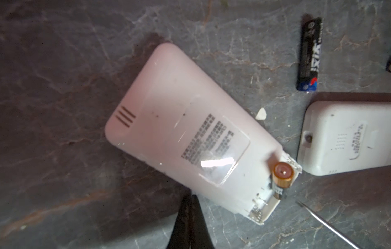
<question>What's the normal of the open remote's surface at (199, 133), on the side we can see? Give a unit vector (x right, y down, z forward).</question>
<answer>(0.28, 0.18, -0.94)</answer>
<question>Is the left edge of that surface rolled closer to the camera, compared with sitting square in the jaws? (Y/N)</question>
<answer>Y</answer>
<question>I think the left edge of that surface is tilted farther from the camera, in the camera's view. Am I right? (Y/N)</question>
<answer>N</answer>
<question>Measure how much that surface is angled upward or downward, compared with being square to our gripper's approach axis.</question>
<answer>16 deg upward</answer>
